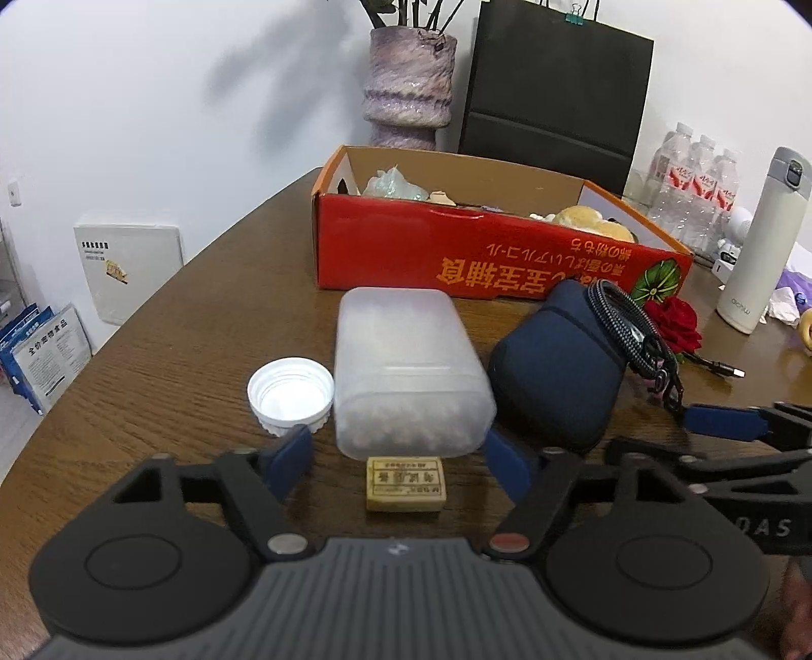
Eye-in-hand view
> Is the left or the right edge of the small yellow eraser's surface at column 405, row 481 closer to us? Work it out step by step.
Normal (right, down, forward): (0.13, -0.70, -0.70)
Result: The left edge
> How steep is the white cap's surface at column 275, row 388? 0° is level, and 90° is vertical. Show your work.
Normal (right, down, forward): (0.11, -0.75, -0.65)
Up: (0.11, -0.80, -0.58)
Result: 5 degrees
